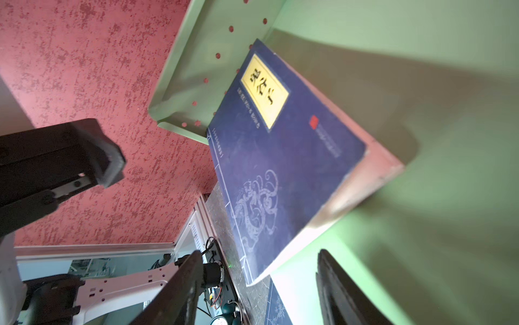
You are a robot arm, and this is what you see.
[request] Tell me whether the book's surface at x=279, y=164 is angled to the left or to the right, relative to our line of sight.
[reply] Left
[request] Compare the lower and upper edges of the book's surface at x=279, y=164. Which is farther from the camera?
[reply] Upper
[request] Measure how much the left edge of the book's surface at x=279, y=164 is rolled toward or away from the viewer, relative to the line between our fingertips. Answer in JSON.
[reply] {"direction": "away", "degrees": 51}
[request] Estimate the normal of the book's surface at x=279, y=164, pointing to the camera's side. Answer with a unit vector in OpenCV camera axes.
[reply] (-0.77, -0.20, -0.60)
